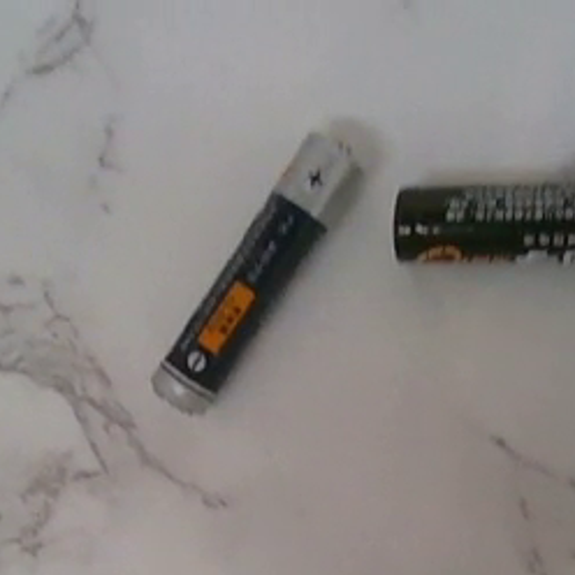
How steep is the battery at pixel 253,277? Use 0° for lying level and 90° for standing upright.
1 deg.
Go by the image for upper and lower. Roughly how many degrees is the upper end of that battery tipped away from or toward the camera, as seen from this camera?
2 deg away.
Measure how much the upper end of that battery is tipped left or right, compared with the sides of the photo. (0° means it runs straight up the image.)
32 deg right.
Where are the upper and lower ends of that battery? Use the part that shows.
339,140 and 173,405
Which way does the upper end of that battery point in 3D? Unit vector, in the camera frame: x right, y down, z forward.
[0.55, -0.84, 0.04]
